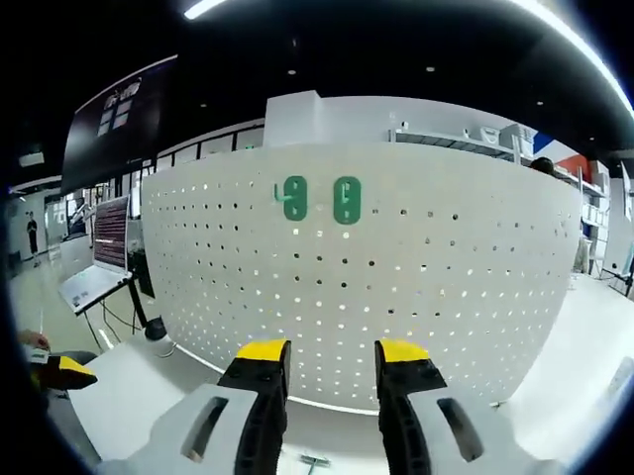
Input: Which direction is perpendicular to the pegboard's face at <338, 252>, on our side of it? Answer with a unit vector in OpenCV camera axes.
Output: [-0.29, 0.19, -0.94]
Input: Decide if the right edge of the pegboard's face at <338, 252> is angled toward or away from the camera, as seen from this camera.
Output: toward the camera
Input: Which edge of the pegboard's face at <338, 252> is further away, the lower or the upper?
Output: the lower edge
